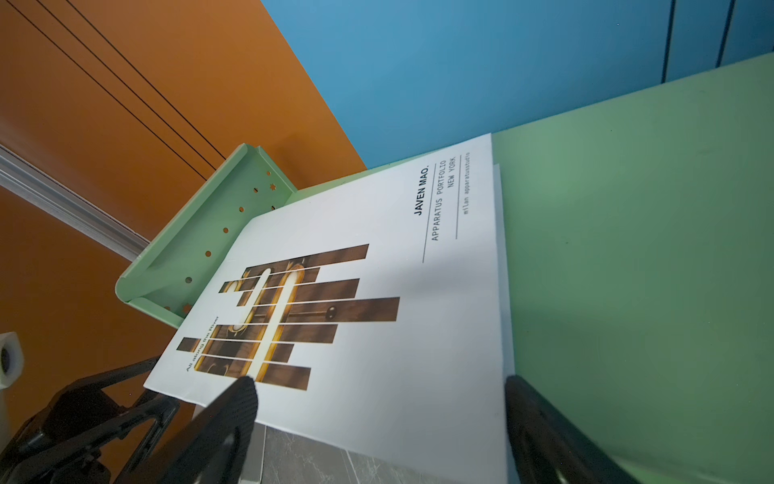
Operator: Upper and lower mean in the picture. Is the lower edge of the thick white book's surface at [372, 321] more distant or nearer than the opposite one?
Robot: nearer
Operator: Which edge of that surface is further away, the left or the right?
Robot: left
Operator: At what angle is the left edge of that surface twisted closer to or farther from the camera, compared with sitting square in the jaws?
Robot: farther by 32°
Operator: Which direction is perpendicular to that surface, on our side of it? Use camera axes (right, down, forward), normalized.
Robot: x=-0.50, y=-0.60, z=-0.62
